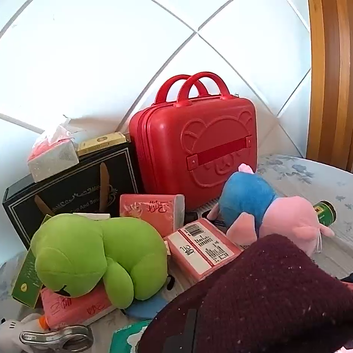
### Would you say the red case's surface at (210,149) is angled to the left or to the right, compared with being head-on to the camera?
Right.

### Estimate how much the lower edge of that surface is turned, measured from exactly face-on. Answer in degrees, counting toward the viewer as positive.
-9

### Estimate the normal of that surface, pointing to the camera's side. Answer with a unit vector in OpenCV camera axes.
x=0.61, y=0.17, z=-0.77

